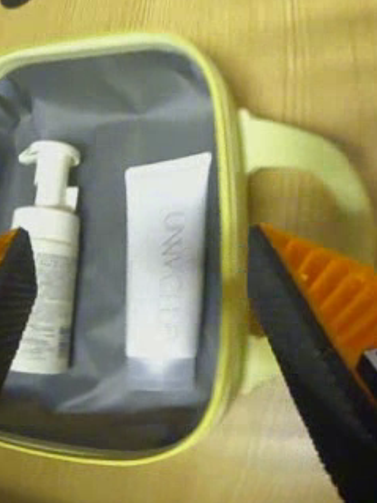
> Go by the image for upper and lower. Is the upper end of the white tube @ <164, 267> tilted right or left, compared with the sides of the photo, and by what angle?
Right by 1°.
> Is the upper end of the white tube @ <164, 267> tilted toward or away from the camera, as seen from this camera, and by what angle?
Away from the camera by 3°.
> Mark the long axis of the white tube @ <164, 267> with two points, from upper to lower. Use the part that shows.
<164, 153> and <161, 379>
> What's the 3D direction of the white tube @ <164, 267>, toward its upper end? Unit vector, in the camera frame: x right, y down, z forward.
x=-0.01, y=-1.00, z=0.08
